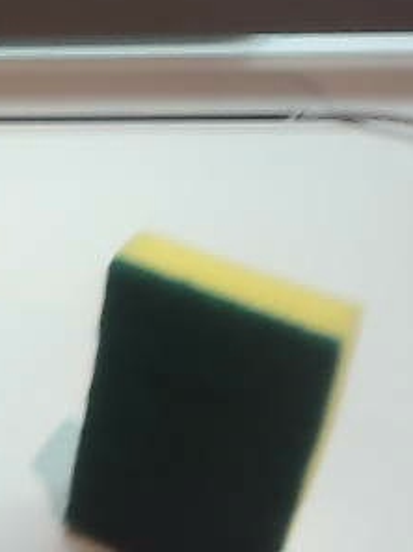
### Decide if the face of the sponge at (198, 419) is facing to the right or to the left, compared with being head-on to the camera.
left

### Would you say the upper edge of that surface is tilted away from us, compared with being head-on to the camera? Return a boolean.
false

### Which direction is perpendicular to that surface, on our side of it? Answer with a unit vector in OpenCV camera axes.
x=-0.29, y=0.35, z=-0.89

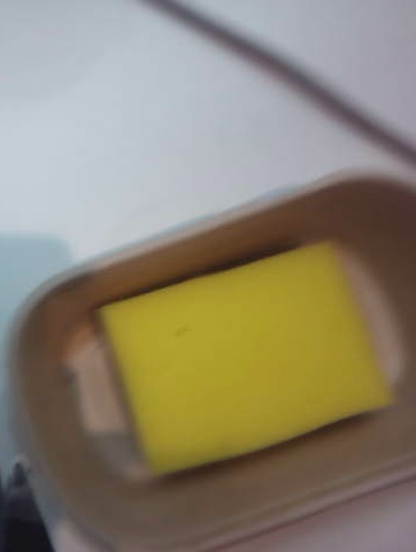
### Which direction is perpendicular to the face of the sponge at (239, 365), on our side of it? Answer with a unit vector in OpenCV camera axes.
x=0.25, y=-0.13, z=-0.96

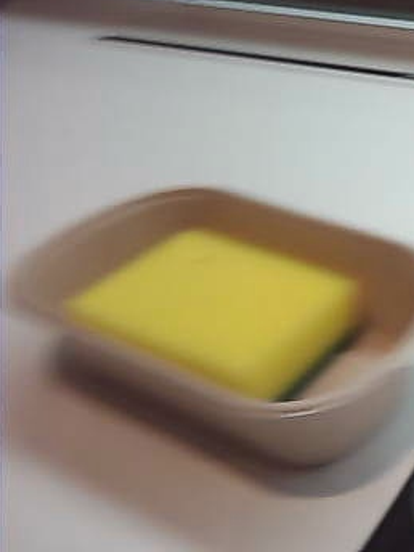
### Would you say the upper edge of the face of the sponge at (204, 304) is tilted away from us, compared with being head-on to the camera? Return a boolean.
true

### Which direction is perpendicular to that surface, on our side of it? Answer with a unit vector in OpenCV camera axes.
x=-0.19, y=-0.81, z=-0.55

